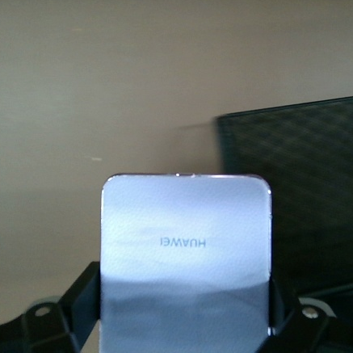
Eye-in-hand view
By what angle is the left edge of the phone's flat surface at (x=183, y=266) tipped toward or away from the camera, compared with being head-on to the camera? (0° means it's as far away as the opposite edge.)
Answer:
away by 7 degrees
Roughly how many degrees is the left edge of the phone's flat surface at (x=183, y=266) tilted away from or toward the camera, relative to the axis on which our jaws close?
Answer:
away by 2 degrees
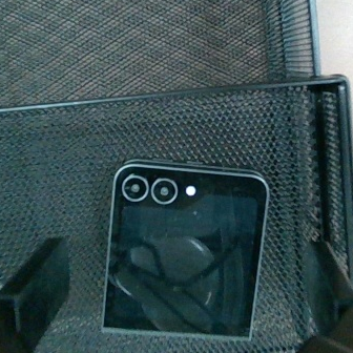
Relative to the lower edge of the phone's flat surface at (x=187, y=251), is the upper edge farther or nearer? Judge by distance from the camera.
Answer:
nearer
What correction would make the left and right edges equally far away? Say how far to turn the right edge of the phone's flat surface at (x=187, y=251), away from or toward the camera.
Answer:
turn it away from the camera by 3 degrees
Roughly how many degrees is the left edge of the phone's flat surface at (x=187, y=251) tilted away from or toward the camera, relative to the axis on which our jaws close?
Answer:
toward by 1 degree
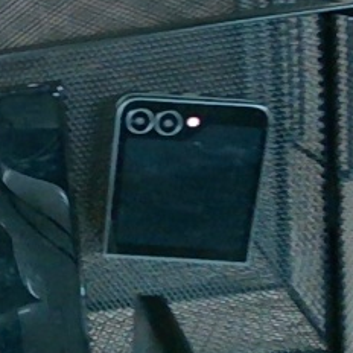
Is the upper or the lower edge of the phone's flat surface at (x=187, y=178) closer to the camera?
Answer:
upper
